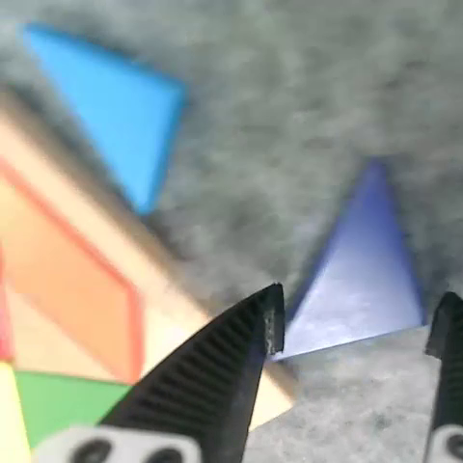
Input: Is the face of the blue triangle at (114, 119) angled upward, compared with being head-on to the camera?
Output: Nope
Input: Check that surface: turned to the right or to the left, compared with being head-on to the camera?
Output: To the left
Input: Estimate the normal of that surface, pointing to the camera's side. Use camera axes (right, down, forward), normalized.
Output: (-0.23, 0.45, -0.86)
